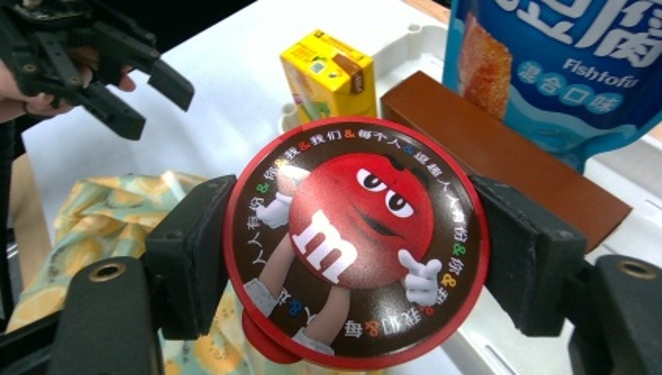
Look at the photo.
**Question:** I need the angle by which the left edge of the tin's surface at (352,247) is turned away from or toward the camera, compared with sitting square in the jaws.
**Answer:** 1 deg toward

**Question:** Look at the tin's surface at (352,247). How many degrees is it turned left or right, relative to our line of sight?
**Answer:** 5 deg right

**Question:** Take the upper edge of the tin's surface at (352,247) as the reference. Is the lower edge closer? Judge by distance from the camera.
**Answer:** yes

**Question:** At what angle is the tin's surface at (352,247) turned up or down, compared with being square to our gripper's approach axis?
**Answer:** 41 deg up

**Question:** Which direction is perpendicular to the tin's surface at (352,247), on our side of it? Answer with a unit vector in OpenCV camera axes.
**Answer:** (0.03, -0.39, -0.92)

